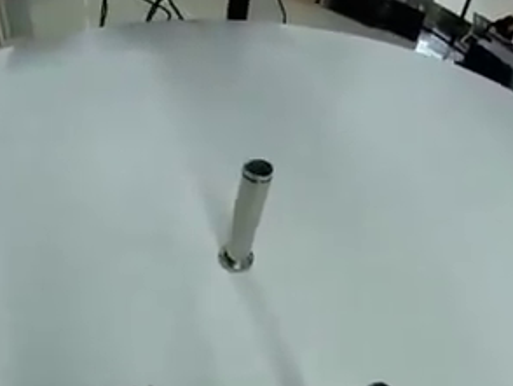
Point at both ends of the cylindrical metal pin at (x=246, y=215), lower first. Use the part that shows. (x=232, y=271) and (x=260, y=159)
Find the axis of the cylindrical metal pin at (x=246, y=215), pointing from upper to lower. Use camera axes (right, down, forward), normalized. (-0.19, 0.72, 0.67)
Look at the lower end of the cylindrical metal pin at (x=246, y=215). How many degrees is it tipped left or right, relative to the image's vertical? 14° left
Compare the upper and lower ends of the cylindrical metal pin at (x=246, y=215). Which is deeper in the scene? the lower end
